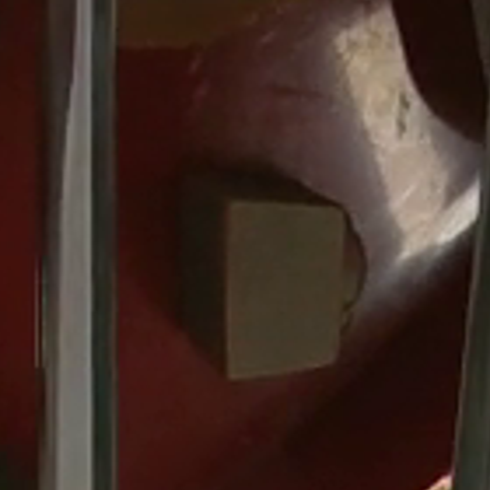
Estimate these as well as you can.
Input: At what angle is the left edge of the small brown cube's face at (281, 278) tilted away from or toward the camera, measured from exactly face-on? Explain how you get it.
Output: Normal (right, down, forward): x=0.33, y=0.18, z=-0.93
Result: 21° toward the camera
